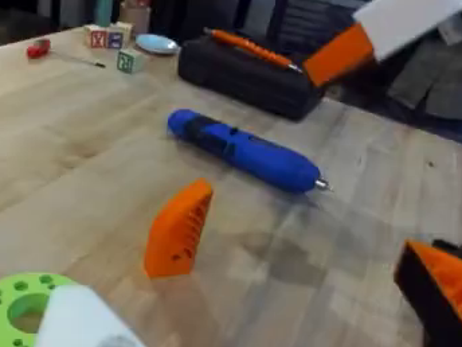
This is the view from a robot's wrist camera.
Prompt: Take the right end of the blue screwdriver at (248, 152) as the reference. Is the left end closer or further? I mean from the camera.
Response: further

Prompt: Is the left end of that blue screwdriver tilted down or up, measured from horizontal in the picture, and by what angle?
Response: 24° up

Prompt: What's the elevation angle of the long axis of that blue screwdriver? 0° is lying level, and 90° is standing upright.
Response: 1°

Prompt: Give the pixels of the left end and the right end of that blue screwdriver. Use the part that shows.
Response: (169, 116) and (329, 189)

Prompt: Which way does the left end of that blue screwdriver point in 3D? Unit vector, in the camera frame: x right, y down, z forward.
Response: [-0.85, -0.41, 0.33]

